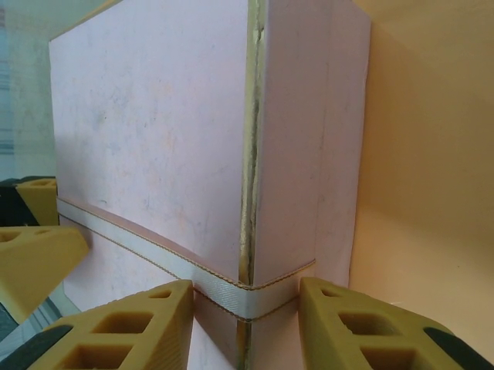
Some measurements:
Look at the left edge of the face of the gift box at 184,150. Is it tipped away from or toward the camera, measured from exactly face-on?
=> Away
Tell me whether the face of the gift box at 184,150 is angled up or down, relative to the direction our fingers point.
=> Up
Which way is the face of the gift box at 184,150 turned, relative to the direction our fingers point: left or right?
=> Left
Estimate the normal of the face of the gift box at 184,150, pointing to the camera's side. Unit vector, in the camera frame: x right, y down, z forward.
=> [-0.67, 0.09, -0.74]
